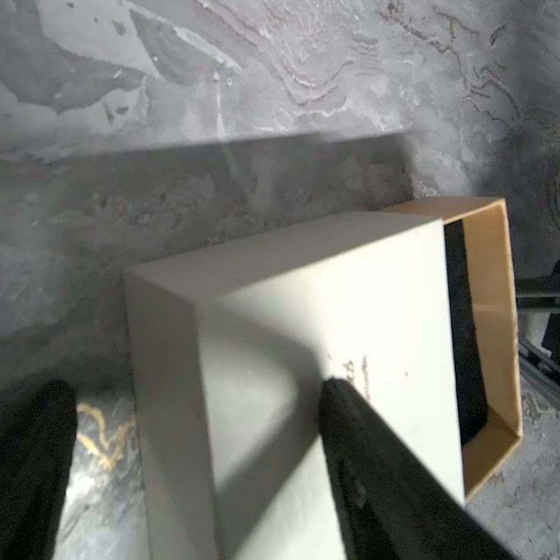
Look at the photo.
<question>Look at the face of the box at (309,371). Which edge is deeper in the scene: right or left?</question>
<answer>right</answer>
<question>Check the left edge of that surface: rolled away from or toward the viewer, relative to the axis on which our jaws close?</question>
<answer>toward</answer>
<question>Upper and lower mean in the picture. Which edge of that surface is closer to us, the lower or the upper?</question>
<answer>upper</answer>
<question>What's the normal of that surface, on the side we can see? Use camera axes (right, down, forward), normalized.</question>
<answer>(0.69, 0.16, -0.71)</answer>
